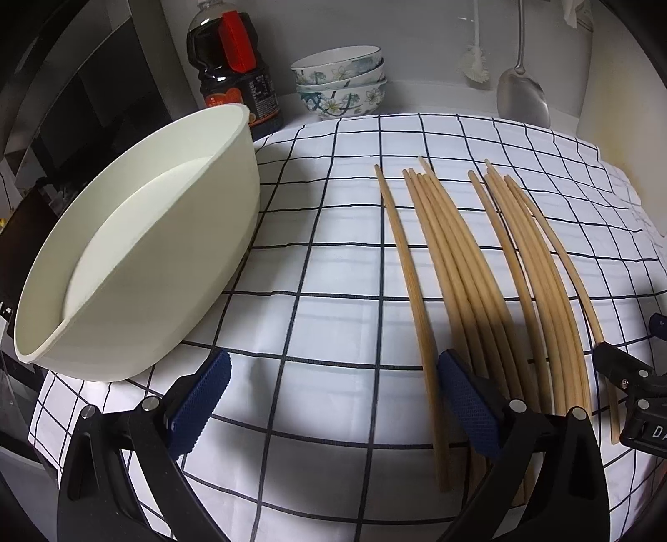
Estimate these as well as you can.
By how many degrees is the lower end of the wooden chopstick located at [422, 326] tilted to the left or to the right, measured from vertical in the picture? 12° right.
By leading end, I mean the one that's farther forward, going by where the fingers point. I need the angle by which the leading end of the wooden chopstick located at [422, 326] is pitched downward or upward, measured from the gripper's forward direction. 40° up.
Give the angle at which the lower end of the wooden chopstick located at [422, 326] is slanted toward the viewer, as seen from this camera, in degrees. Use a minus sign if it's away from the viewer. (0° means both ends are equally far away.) 34
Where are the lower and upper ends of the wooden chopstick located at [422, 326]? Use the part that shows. [444, 490] and [376, 165]
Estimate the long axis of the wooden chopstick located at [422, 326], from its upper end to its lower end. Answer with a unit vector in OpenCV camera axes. [0.04, 0.80, -0.59]
